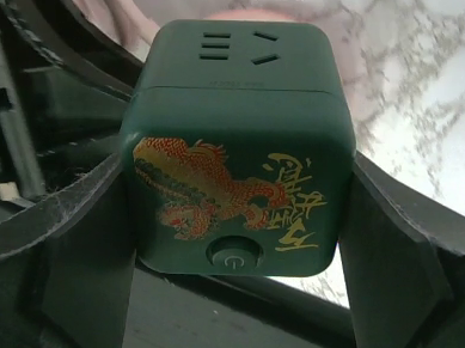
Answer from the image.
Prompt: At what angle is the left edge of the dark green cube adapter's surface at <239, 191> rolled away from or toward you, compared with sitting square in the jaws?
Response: away from me by 3 deg

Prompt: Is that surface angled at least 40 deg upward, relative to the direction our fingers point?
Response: no

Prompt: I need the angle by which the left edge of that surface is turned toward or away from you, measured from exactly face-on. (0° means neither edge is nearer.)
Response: away from me by 4 deg

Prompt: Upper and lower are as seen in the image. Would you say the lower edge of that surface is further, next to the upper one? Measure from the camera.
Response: yes

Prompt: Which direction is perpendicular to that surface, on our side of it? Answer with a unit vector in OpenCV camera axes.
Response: (-0.06, 0.65, -0.76)

